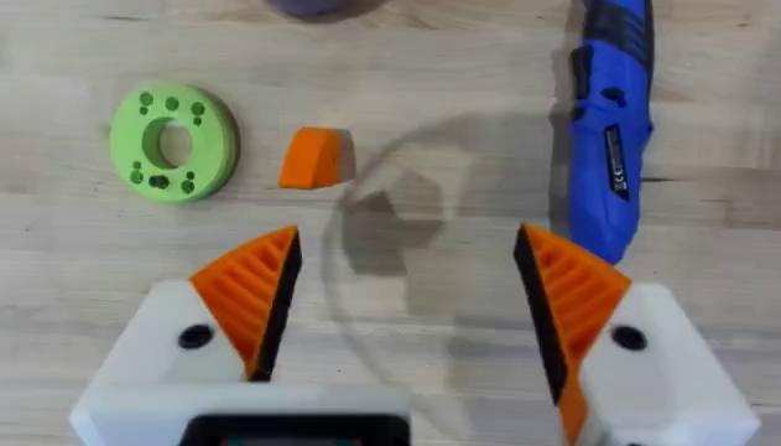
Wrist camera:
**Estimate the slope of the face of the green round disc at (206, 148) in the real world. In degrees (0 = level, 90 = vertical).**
1 deg

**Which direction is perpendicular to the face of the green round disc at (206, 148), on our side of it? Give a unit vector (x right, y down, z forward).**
x=-0.05, y=0.12, z=-0.99

